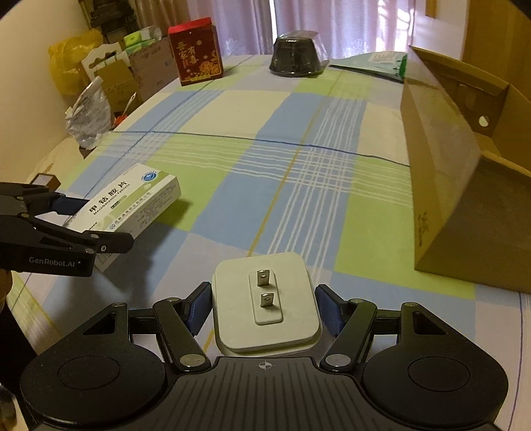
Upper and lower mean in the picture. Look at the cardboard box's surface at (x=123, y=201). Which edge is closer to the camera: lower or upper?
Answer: the lower edge
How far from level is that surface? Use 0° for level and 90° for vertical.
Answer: 9°
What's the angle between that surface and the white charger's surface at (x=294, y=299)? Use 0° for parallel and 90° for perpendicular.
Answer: 2°
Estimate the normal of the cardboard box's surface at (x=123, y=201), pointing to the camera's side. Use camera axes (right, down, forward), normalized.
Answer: x=0.02, y=-0.70, z=-0.71
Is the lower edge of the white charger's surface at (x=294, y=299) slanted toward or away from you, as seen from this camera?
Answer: toward me
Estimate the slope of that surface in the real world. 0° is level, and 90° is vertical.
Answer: 7°
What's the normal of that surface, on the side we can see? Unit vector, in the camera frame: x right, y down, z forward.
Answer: x=-0.01, y=-0.70, z=-0.72
